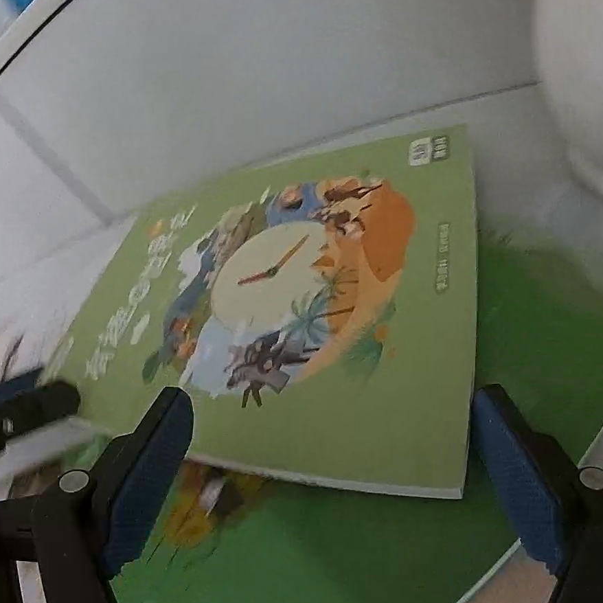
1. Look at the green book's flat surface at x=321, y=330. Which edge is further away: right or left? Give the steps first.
Normal (right, down, forward): (-0.44, -0.56, -0.70)
Result: The left edge
